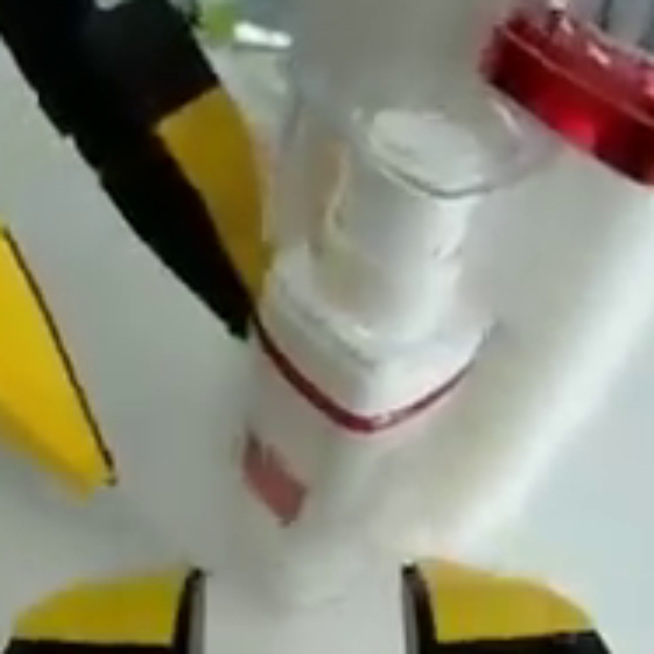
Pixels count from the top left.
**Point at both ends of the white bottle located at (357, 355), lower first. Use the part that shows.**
(271, 593) and (437, 113)

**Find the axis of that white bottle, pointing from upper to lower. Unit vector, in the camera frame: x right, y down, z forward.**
[-0.23, 0.76, 0.61]

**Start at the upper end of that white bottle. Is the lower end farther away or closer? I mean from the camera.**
farther away

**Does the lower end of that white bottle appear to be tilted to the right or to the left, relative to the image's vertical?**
to the left

